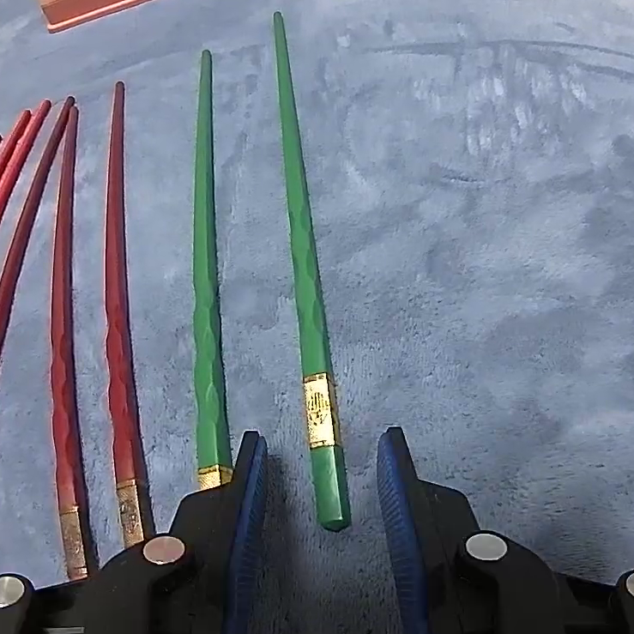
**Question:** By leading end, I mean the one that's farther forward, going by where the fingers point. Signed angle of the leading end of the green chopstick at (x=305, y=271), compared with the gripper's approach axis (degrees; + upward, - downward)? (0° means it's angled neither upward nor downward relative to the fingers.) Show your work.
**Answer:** Ends: upper (x=276, y=12); lower (x=336, y=530)
Axis, lower to upper (right, down, forward): (-0.10, -0.85, 0.51)
Fingers: (0.01, -0.25, 0.97)
Result: 44

